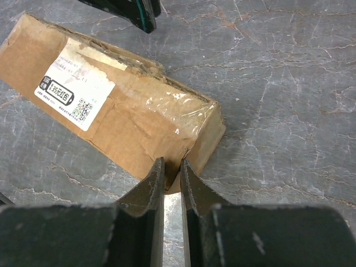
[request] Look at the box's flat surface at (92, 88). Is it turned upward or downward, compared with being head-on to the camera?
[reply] up
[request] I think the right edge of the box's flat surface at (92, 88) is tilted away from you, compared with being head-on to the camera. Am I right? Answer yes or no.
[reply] no
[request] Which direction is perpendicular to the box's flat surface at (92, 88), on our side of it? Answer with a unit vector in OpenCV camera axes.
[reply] [-0.28, -0.20, -0.94]
